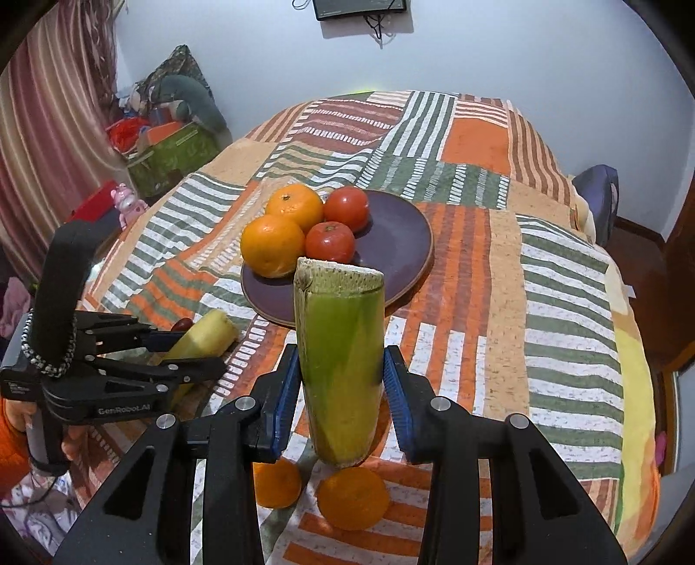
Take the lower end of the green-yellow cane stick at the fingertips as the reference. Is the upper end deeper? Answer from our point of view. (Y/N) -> N
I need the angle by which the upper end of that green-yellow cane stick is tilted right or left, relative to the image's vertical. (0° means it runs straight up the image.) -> 1° left.
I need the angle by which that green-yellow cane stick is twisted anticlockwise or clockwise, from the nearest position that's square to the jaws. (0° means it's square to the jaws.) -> 2° anticlockwise.
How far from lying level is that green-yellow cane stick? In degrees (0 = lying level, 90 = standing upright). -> 53°.
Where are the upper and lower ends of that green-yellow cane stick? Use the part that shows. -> [338, 256] and [344, 467]
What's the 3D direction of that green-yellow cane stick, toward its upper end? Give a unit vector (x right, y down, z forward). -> [-0.02, -0.96, -0.28]
